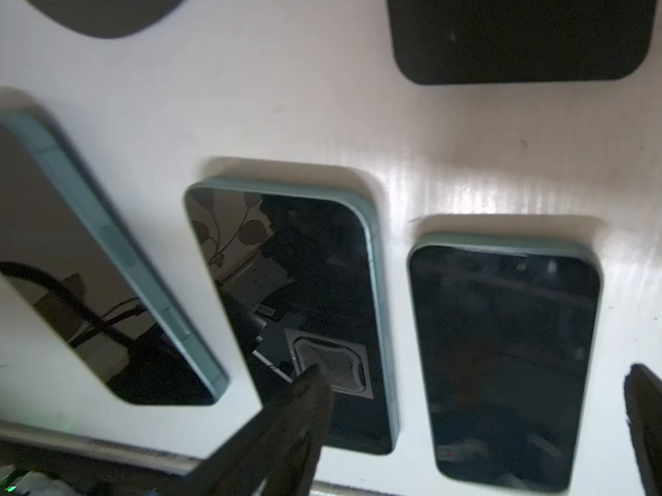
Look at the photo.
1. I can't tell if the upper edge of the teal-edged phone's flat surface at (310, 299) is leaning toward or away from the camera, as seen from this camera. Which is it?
toward
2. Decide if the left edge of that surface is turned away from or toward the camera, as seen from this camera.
away
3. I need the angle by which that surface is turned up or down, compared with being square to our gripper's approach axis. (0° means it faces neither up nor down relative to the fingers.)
up by 1°
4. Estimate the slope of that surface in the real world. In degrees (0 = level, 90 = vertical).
1°
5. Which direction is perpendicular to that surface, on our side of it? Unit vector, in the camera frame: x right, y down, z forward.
(-0.45, 0.55, -0.70)
